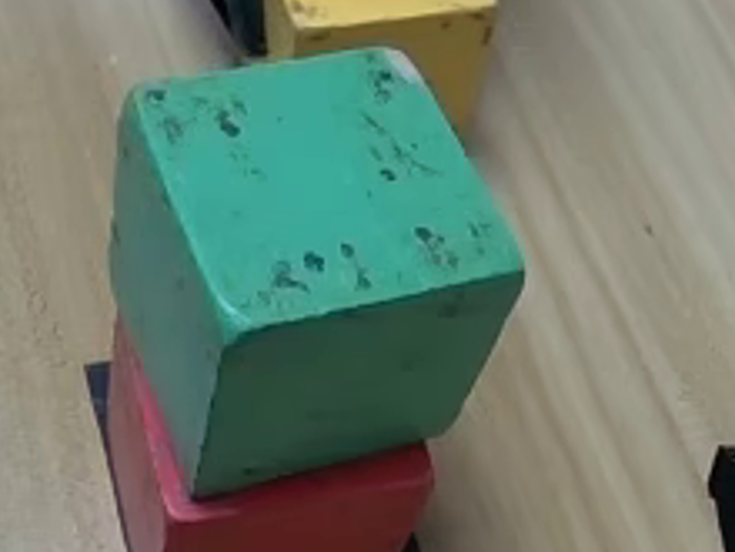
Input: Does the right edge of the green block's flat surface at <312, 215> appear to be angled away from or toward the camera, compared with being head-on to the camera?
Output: Away from the camera.
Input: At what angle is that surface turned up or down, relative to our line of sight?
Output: Up by 42°.
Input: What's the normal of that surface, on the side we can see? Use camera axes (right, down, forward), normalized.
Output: [0.20, -0.63, -0.75]
